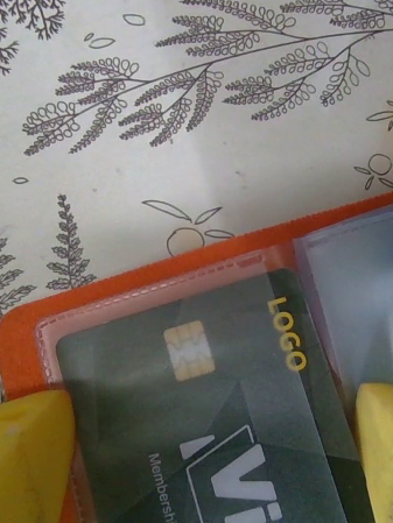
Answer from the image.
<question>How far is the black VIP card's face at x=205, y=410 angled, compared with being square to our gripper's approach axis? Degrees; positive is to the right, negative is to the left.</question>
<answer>-1</answer>
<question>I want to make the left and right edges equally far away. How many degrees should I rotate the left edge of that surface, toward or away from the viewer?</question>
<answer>Turn it 2 degrees toward the viewer.</answer>
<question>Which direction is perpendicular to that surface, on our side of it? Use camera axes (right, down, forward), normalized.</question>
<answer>(-0.06, -0.11, -0.99)</answer>
